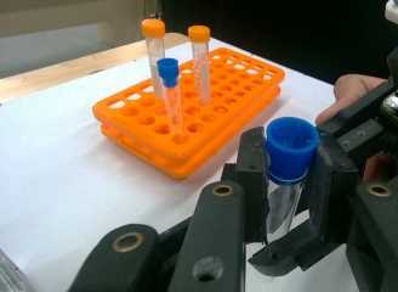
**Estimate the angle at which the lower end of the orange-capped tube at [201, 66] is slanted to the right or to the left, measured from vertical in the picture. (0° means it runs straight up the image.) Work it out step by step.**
Ends: lower [203, 104]; upper [199, 26]
Result: Right by 3 degrees

